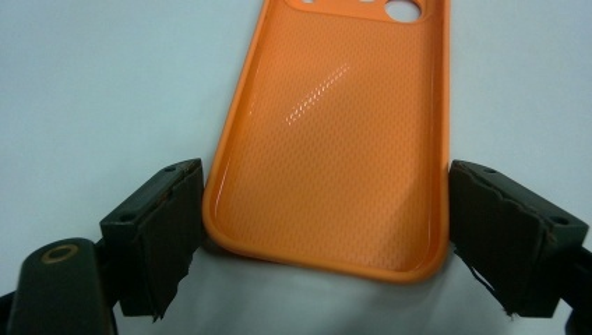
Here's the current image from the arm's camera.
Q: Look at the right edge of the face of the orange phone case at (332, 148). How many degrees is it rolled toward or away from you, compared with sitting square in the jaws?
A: toward by 1 deg
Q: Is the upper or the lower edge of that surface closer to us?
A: lower
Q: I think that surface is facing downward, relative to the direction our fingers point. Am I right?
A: no
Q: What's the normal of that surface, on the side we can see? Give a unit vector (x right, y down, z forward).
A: [-0.02, -0.37, -0.93]
